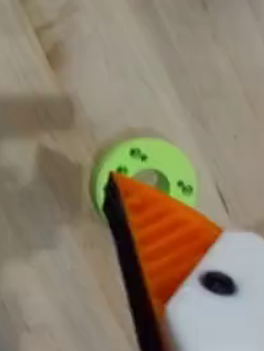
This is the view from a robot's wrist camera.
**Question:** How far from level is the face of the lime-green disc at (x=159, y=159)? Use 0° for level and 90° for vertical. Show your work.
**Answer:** Normal (right, down, forward): (0.36, 0.17, -0.92)
Up: (0.36, 0.13, -0.92)
Result: 3°

